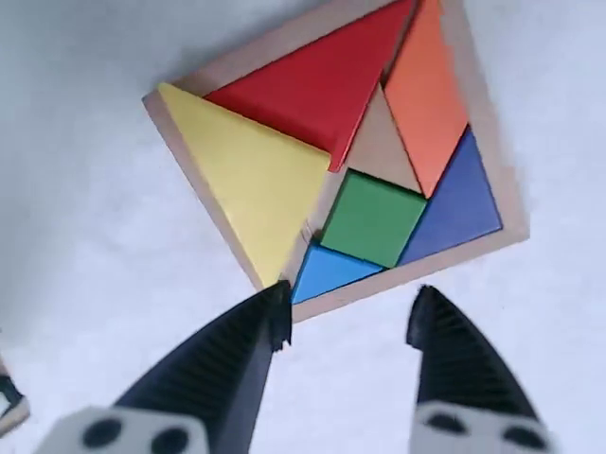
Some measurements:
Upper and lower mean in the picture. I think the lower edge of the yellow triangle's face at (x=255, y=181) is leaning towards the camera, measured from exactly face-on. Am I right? No
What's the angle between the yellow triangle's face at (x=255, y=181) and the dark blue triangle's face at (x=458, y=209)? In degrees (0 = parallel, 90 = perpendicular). 4°
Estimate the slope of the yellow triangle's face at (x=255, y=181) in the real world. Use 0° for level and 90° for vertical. 2°
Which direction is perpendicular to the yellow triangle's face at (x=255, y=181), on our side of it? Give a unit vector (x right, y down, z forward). x=-0.06, y=0.47, z=-0.88
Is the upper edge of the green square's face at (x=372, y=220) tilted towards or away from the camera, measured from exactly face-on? Towards
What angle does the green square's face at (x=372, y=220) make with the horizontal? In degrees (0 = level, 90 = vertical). 1°
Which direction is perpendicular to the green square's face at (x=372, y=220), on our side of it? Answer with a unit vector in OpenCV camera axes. x=-0.01, y=0.45, z=-0.90
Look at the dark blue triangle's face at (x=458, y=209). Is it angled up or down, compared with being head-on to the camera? Down
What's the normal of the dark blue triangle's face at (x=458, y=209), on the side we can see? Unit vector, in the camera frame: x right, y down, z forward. x=0.00, y=0.45, z=-0.89
